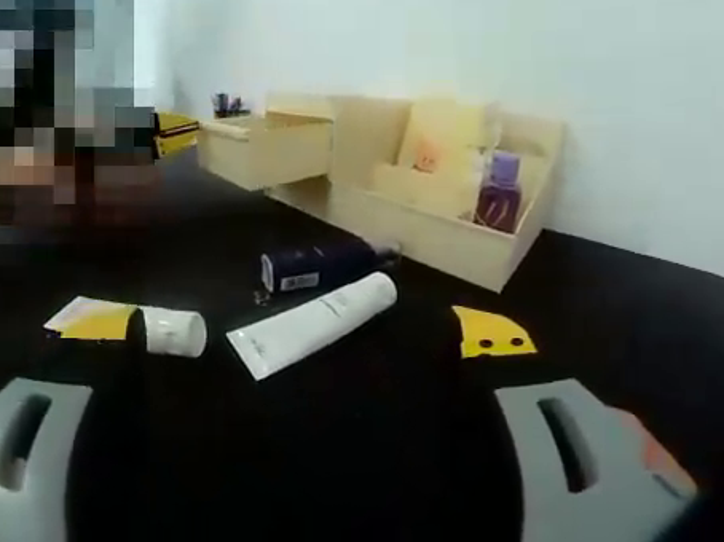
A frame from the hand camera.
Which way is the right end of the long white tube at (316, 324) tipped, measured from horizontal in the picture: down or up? up
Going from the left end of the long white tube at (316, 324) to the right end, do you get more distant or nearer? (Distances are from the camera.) more distant
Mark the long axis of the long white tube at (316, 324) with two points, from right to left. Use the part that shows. (393, 282) and (237, 359)
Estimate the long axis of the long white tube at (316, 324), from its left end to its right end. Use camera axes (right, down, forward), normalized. (0.79, -0.41, 0.45)
